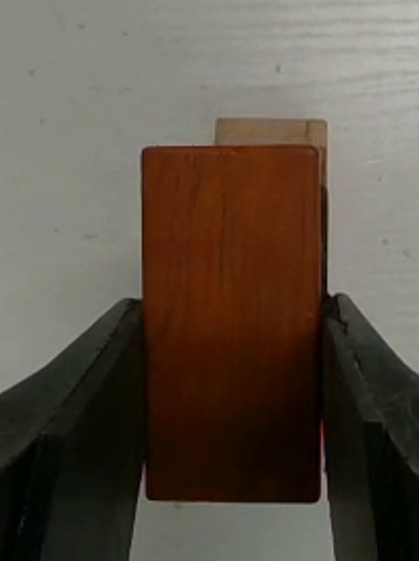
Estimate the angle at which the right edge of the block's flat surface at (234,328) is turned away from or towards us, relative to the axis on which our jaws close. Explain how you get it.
Normal (right, down, forward): (-0.09, 0.13, -0.99)
Line between the fingertips: (1.00, -0.01, -0.07)
Result: 1° towards.
